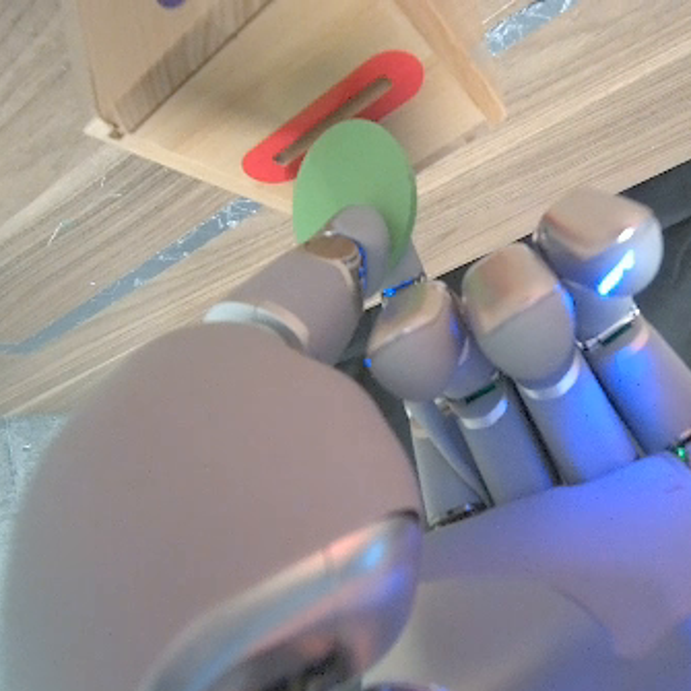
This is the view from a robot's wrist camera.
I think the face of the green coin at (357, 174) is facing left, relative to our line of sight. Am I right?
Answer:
yep
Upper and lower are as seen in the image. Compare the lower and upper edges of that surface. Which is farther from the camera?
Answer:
upper
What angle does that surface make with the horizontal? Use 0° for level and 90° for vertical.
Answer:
85 deg
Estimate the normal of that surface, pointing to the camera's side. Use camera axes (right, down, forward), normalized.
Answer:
(-0.67, -0.13, -0.73)
